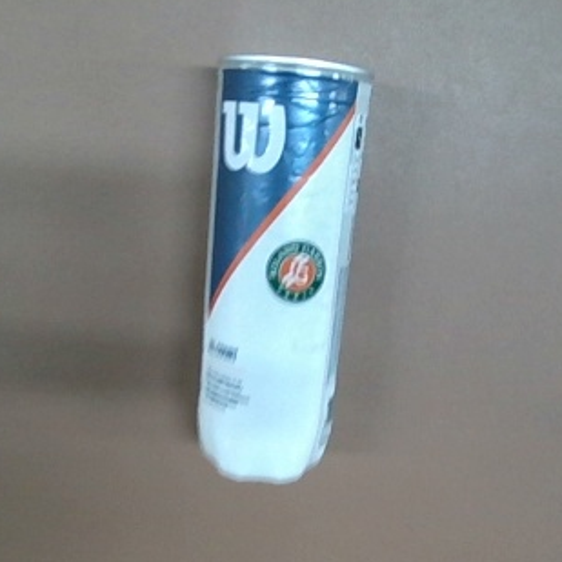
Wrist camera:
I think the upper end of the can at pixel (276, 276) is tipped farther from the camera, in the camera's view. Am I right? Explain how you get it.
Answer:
Ends: upper (297, 57); lower (257, 481)
Axis, lower to upper (right, down, forward): x=0.10, y=-0.98, z=-0.19
Result: no
